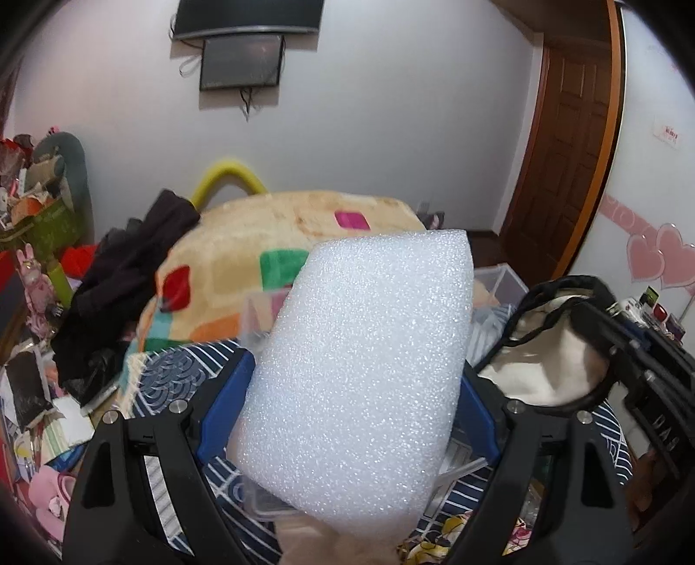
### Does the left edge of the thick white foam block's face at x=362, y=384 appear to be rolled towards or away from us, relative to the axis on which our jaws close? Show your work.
Normal (right, down, forward): x=-0.20, y=-0.59, z=-0.78
Line between the fingertips: x=1.00, y=0.01, z=0.01
Result: away

